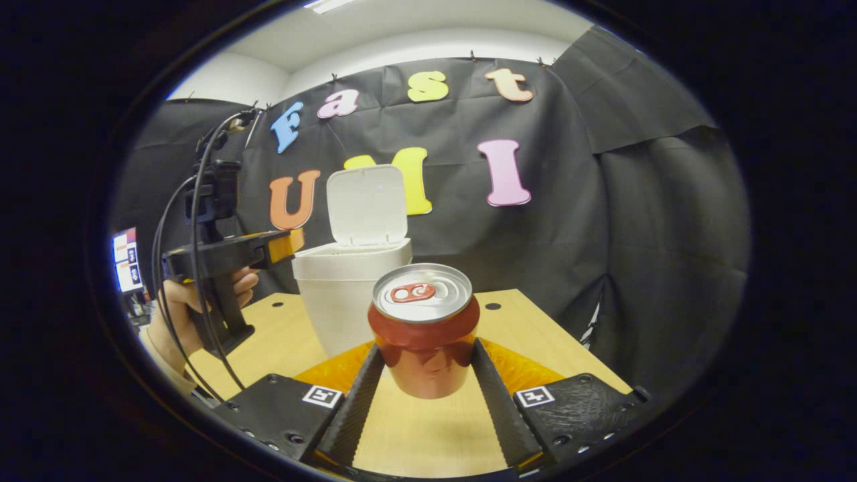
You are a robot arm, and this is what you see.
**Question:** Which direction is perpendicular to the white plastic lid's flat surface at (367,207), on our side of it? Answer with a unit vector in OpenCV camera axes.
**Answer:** x=-0.04, y=0.17, z=-0.98

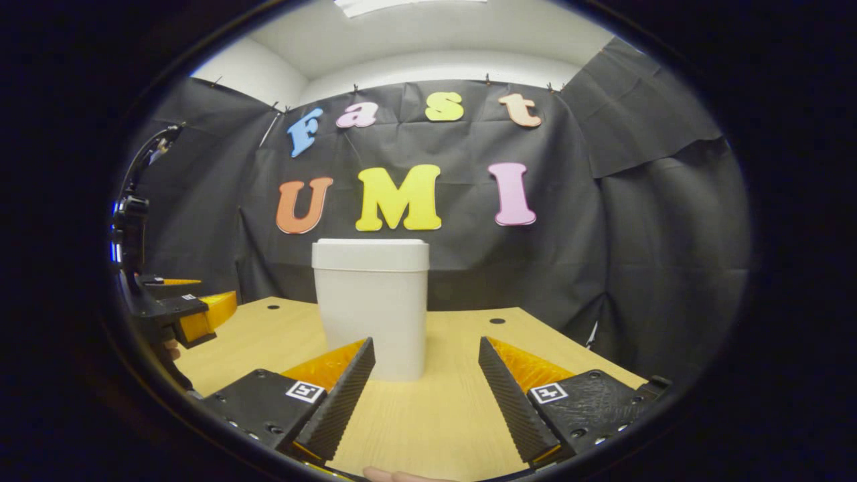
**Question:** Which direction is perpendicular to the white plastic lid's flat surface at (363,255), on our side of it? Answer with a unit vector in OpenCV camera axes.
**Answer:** x=0.01, y=-0.01, z=-1.00

